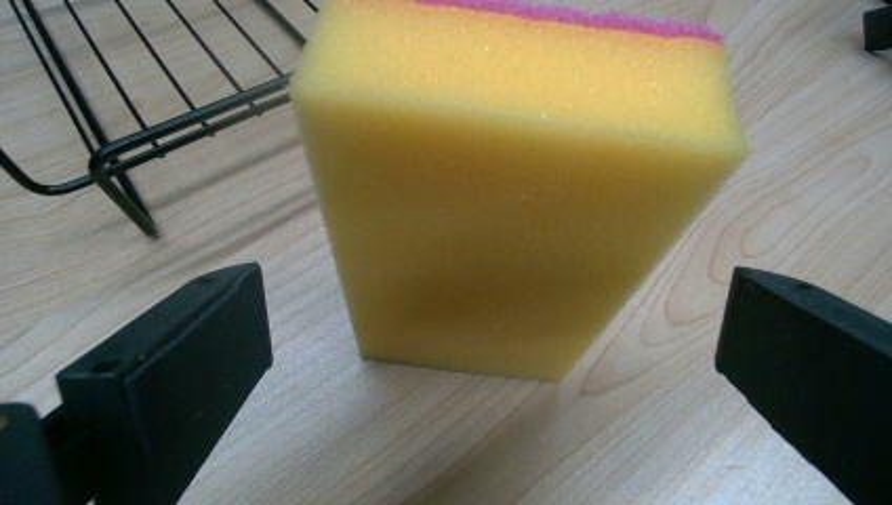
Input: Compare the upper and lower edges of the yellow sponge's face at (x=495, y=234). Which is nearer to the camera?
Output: Upper.
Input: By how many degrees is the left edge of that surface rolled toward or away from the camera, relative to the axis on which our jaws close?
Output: 5° away.
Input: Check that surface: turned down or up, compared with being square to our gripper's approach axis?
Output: Down.
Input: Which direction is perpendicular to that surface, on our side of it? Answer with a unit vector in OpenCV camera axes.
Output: [-0.09, 0.83, -0.55]
